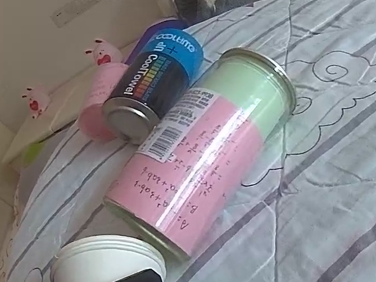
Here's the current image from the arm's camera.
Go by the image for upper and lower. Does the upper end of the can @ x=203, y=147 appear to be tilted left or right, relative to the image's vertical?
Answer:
right
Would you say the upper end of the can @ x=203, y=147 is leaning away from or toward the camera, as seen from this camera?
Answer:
away from the camera
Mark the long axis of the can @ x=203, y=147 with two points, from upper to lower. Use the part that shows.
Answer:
x=275, y=62 and x=139, y=238
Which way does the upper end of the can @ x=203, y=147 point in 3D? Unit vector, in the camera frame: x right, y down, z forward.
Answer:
[0.58, -0.73, 0.35]
